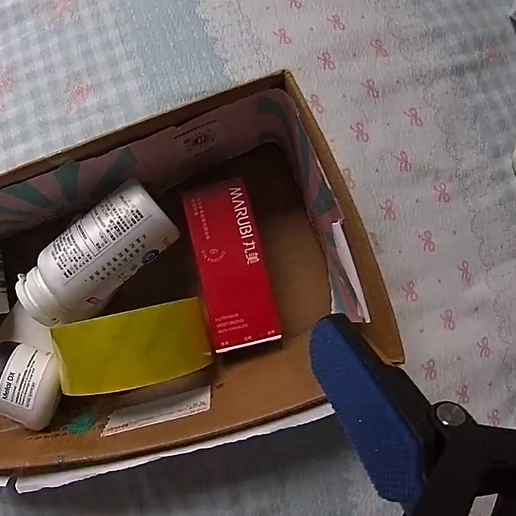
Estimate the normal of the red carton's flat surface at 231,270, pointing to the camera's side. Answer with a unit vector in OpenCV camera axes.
[0.01, -0.08, -1.00]
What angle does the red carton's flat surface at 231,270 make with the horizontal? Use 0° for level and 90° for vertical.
1 deg.
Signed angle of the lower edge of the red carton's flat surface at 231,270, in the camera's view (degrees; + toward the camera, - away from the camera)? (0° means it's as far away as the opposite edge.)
3
